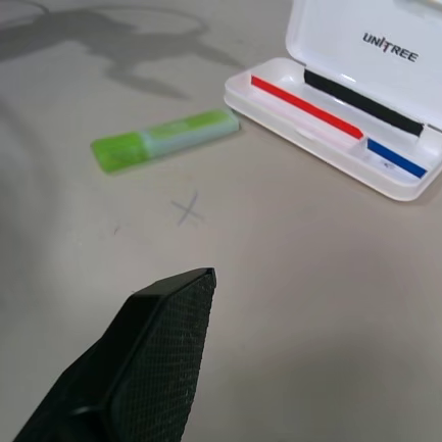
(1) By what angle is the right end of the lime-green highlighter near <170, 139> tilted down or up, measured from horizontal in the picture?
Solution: 17 degrees up
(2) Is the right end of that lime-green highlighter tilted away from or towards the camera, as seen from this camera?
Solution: away
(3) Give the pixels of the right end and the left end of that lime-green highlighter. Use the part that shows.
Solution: <237, 118> and <97, 161>
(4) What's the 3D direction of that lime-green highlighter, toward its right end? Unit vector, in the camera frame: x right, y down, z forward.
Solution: [0.87, -0.39, 0.30]
